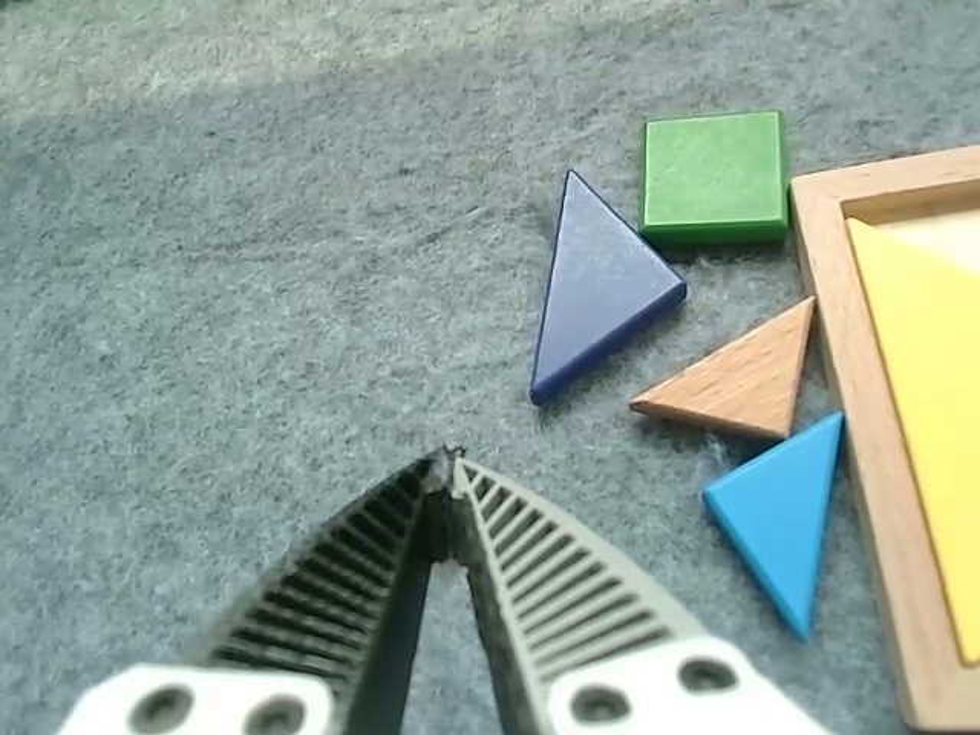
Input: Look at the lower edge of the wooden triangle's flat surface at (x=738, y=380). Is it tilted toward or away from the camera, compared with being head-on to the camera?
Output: Toward the camera
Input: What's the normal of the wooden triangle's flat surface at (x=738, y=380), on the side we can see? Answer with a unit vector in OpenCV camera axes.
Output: x=-0.25, y=-0.36, z=-0.90
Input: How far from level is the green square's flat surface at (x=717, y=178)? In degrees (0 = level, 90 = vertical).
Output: 0 degrees
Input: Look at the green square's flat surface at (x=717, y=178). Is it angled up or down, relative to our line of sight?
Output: Up
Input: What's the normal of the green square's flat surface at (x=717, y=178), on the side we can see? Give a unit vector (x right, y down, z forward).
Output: x=-0.26, y=-0.36, z=-0.90
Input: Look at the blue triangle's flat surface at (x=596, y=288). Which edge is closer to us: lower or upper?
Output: The lower edge
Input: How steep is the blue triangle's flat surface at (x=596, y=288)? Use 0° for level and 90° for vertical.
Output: 1 degree
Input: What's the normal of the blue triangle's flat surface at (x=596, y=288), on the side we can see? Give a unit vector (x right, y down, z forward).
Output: x=-0.25, y=-0.35, z=-0.90
